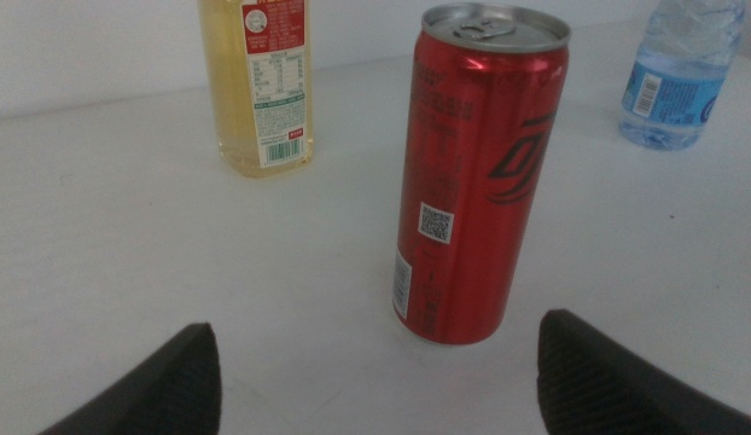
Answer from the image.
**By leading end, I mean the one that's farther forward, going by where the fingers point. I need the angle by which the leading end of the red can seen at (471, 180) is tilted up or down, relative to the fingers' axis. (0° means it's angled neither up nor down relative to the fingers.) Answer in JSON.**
{"direction": "down", "degrees": 71}

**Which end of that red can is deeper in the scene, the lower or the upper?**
The lower end.

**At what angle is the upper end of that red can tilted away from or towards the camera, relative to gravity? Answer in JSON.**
{"direction": "towards", "degrees": 5}

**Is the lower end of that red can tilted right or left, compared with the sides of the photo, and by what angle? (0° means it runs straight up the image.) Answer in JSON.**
{"direction": "left", "degrees": 9}

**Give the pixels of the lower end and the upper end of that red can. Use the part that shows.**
(445, 343) and (500, 6)

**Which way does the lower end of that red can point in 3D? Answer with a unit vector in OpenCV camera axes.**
(-0.02, 0.77, 0.64)

